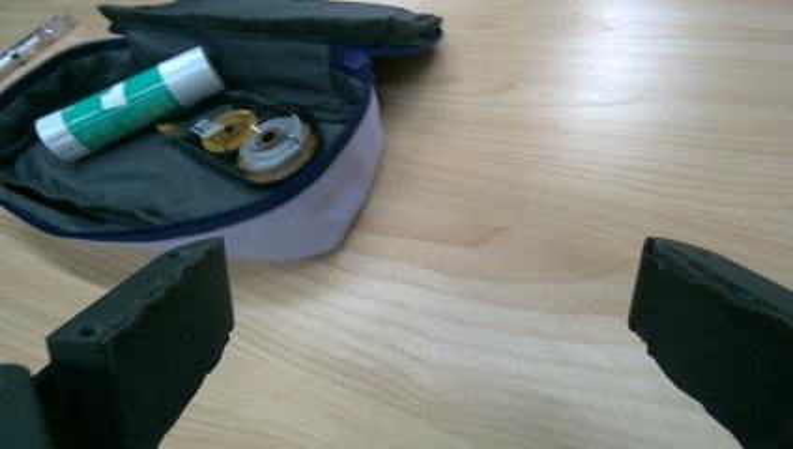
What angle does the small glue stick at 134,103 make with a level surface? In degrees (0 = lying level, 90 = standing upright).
3°.
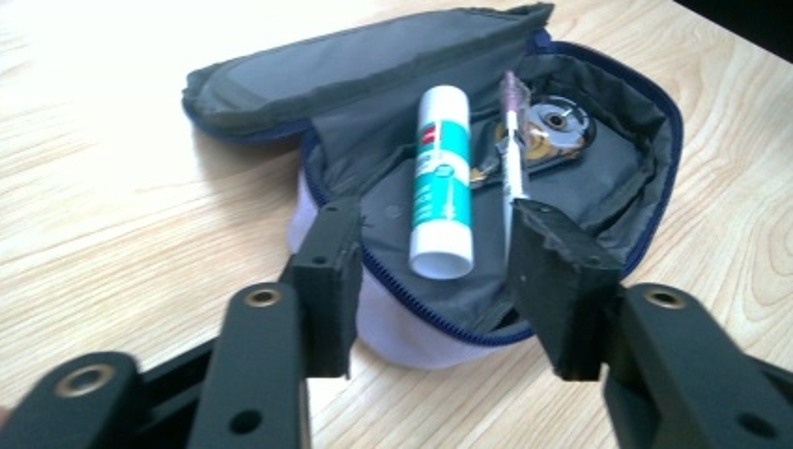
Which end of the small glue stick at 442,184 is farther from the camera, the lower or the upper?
The upper end.
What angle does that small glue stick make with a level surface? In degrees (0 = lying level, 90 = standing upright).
3°.
